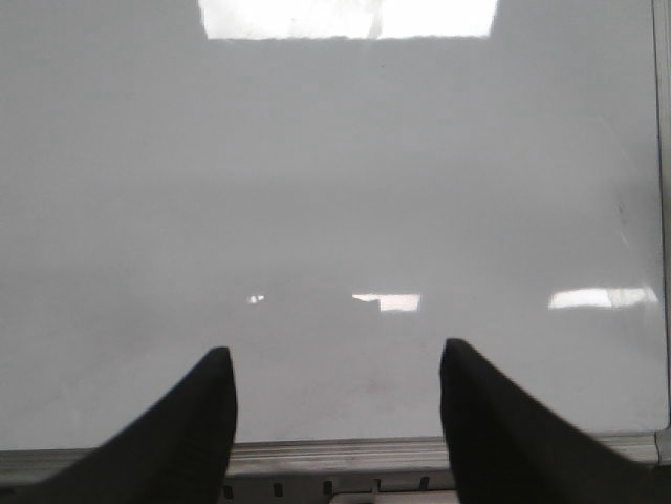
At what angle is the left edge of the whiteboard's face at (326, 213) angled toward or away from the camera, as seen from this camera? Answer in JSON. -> {"direction": "toward", "degrees": 2}
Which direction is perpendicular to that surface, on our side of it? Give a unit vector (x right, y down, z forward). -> (0.05, -0.01, -1.00)
